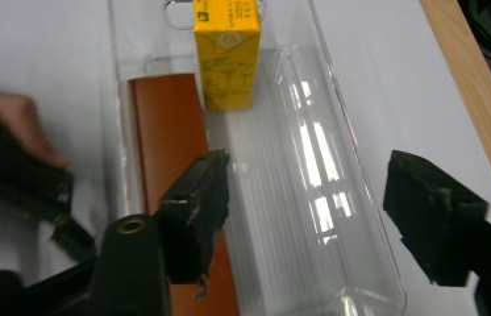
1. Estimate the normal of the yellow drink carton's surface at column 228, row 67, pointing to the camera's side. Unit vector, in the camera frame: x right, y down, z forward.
x=0.12, y=0.95, z=-0.30
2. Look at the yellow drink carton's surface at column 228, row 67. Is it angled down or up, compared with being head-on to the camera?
down
